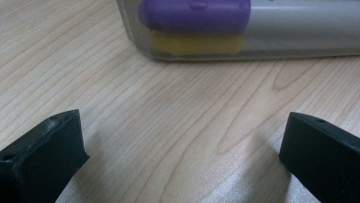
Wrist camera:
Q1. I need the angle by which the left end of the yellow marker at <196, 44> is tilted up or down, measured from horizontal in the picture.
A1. 2° up

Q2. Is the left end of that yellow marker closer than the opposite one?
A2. yes

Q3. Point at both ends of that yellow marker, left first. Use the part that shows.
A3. <151, 42> and <243, 45>

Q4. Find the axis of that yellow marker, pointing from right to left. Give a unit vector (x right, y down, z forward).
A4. [-0.99, -0.02, -0.12]

